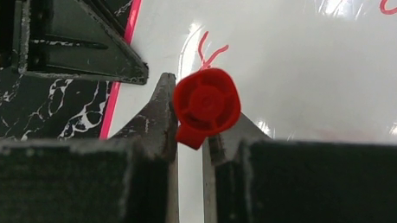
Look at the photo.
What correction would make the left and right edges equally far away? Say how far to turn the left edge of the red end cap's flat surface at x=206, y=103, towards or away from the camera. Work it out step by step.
Normal (right, down, forward): (0.00, 0.42, -0.91)
Result: Turn it 1 deg away from the camera
